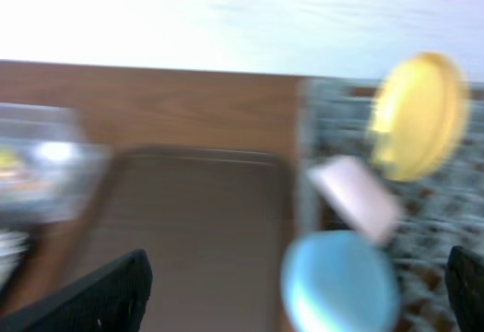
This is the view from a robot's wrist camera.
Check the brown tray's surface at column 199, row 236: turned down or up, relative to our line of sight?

Up

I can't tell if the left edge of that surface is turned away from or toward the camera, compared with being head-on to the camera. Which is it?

Away from the camera

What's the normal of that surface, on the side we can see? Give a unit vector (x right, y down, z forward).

(-0.09, -0.57, -0.82)

